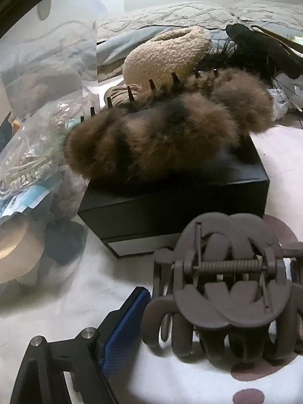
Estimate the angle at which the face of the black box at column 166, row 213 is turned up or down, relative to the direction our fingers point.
down by 38 deg
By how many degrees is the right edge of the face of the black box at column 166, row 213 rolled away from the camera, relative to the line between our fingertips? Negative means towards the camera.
8
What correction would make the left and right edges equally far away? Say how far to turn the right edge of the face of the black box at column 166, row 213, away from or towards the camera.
turn it away from the camera by 4 deg
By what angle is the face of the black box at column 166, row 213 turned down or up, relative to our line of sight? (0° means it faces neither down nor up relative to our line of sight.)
down by 48 deg
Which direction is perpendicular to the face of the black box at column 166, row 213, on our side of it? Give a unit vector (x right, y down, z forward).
(-0.11, 0.70, -0.71)
